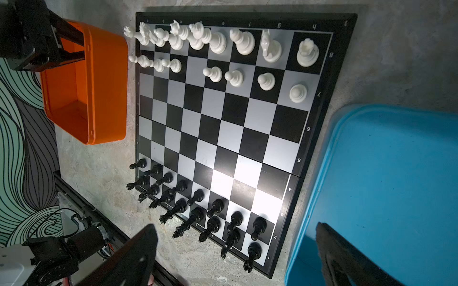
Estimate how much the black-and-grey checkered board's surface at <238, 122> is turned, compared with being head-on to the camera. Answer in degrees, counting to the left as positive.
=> 25
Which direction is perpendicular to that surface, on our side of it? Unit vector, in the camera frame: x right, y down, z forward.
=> (-0.48, 0.19, -0.86)
